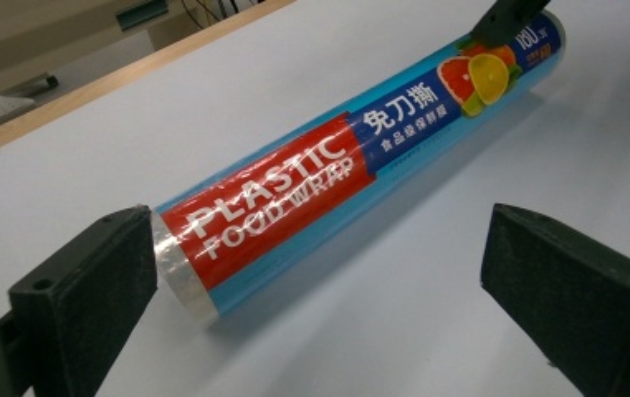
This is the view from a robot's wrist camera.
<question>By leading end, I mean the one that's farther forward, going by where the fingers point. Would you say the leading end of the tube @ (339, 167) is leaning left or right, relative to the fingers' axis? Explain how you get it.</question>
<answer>Ends: right (559, 23); left (163, 282)
Axis, left to right (right, down, forward): [0.76, -0.51, 0.41]
Fingers: [-0.09, -0.30, 0.95]
Result: right</answer>
